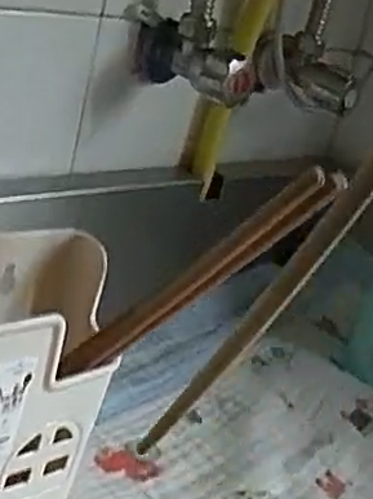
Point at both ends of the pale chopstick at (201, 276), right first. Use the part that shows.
(338, 172) and (61, 378)
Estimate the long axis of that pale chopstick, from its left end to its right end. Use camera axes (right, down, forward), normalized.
[0.73, -0.56, -0.40]
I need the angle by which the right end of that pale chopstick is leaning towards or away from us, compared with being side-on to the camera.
25° towards
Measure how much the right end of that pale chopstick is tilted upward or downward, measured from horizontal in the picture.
37° up
